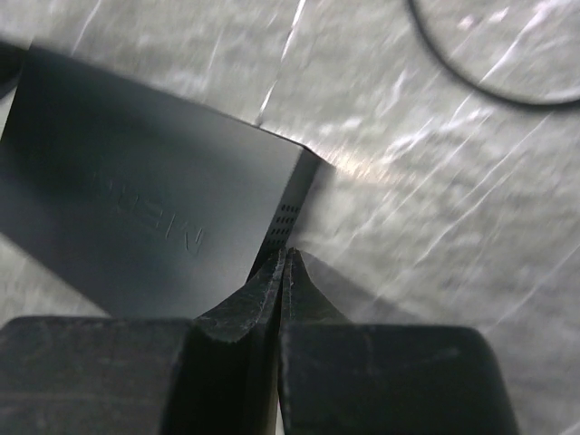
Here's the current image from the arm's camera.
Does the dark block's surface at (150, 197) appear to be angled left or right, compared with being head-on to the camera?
Left.

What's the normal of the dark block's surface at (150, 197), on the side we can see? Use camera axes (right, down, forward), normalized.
[-0.35, 0.00, -0.94]

